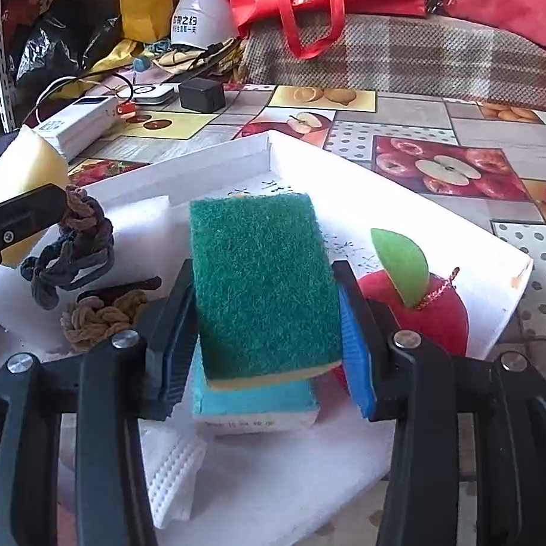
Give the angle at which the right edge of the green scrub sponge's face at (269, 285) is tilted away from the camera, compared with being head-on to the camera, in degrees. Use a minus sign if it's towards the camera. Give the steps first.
Normal (right, down, forward): (0.08, -0.38, -0.92)
Result: 4
